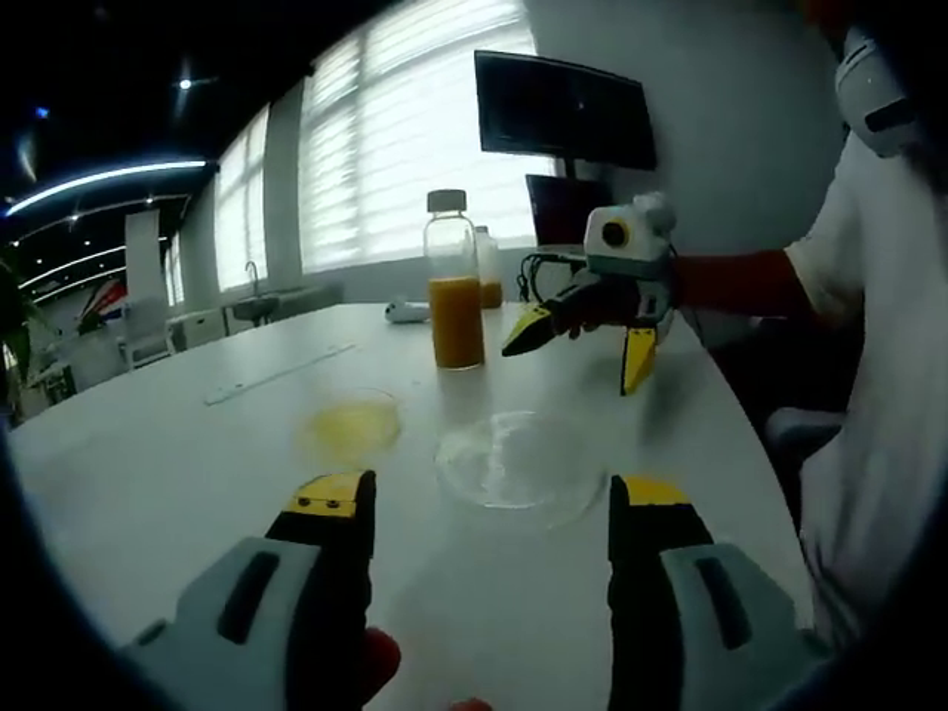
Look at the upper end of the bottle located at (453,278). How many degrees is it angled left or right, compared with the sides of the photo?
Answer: left by 4°
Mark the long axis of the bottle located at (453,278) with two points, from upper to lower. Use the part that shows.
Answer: (448,189) and (460,367)
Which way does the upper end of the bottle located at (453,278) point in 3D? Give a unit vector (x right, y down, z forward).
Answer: x=-0.07, y=-0.96, z=-0.27
